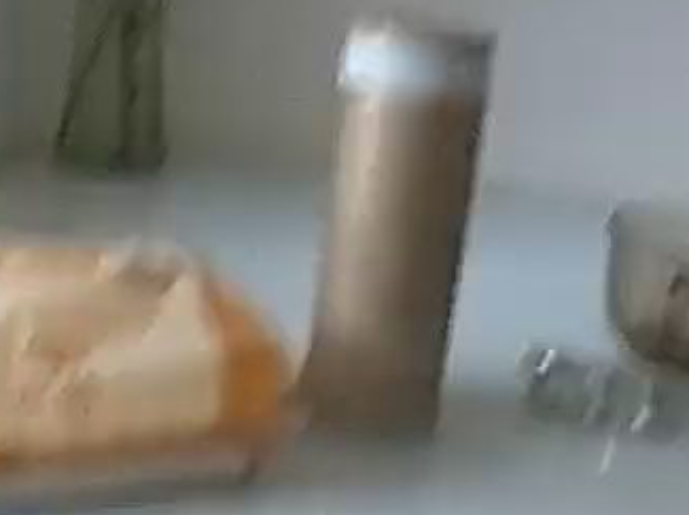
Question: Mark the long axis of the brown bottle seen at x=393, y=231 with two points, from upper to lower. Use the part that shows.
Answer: x=420, y=23 and x=365, y=439

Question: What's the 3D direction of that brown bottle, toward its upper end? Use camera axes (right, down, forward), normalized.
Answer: x=0.12, y=-0.96, z=-0.27

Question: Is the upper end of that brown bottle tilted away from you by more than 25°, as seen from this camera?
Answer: No

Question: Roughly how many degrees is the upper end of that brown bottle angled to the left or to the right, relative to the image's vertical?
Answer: Right by 8°

